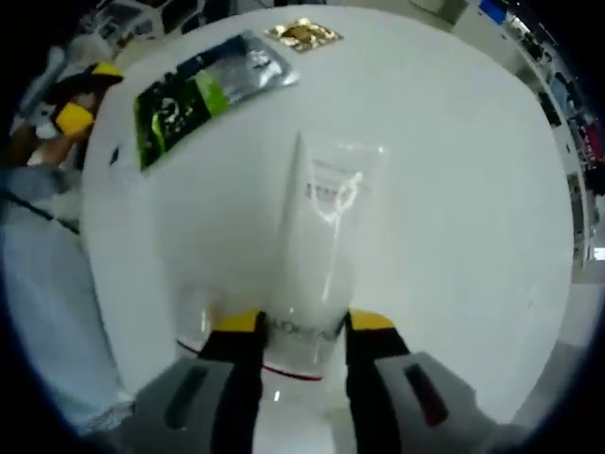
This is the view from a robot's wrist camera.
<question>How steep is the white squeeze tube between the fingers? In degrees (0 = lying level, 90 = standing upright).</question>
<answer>10 deg.</answer>
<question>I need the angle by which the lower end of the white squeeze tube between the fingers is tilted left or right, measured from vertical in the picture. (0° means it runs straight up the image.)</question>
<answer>10 deg left.</answer>
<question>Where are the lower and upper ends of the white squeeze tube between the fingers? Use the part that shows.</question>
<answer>x=293, y=377 and x=337, y=138</answer>
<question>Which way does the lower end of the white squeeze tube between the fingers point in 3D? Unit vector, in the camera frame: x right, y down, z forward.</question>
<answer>[-0.19, 0.96, -0.23]</answer>
